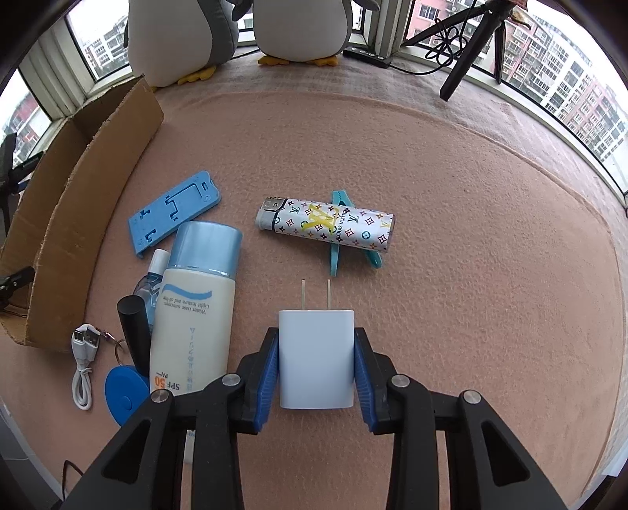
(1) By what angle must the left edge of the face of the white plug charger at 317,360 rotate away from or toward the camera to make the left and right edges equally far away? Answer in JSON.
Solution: {"turn": "toward", "degrees": 1}
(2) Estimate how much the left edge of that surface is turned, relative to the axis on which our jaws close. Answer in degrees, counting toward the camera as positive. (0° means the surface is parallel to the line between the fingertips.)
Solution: -2
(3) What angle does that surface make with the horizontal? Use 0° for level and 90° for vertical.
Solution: 3°
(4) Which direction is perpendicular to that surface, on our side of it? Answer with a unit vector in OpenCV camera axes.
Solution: [-0.03, -0.32, -0.95]
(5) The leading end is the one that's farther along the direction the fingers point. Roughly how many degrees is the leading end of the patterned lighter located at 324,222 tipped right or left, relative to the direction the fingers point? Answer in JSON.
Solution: {"direction": "left", "degrees": 66}
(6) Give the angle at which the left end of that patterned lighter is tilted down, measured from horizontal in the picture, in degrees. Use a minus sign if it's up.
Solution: -11
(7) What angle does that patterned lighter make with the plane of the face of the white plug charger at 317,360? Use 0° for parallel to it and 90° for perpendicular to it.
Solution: 14°
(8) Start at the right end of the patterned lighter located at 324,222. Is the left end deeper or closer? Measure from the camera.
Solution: deeper
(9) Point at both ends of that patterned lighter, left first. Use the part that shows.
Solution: 256,211 and 392,236
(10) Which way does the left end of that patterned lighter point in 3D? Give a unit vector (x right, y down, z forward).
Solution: [-0.90, -0.22, 0.37]
